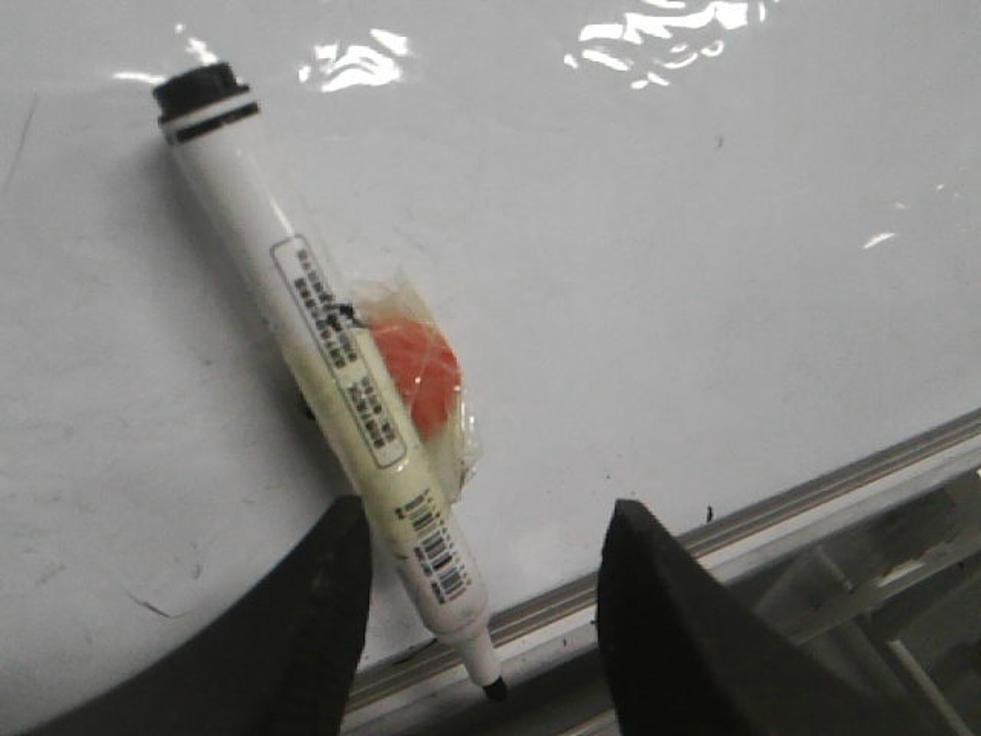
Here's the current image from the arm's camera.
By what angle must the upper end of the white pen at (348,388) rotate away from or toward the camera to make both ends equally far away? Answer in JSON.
{"turn": "away", "degrees": 23}
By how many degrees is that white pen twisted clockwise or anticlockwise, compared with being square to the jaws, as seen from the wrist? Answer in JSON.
{"direction": "anticlockwise", "degrees": 24}
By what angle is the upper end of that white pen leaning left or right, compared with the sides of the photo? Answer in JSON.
{"direction": "left", "degrees": 27}
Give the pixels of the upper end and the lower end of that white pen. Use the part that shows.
(188,72) and (502,697)
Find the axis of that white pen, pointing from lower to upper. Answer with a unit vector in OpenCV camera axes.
[-0.36, -0.85, -0.38]
